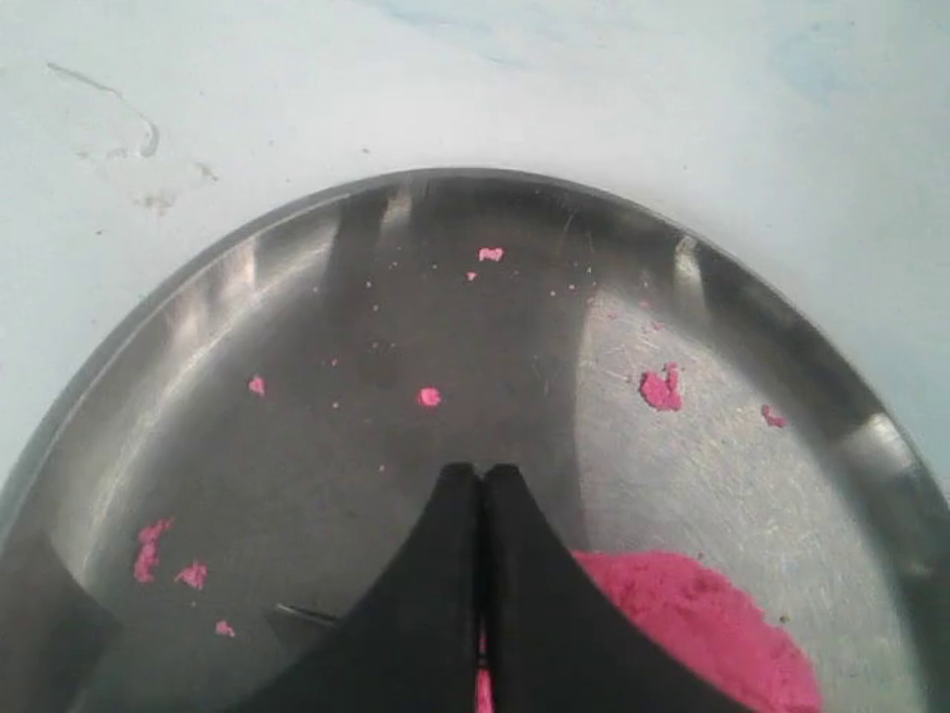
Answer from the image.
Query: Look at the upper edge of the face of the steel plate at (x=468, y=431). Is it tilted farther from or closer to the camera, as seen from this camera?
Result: farther
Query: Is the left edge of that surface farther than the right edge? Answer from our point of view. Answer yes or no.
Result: no
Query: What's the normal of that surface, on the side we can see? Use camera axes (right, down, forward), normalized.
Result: (0.41, -0.40, -0.82)
